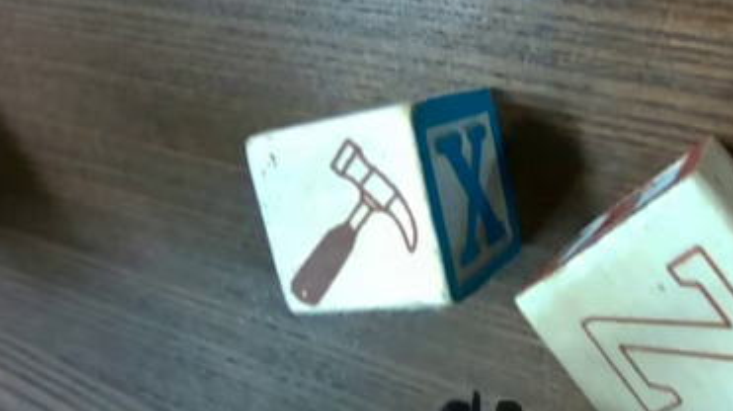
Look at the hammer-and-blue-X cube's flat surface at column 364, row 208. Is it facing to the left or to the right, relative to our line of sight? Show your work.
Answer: Normal (right, down, forward): [-0.54, 0.23, -0.81]
Result: to the left
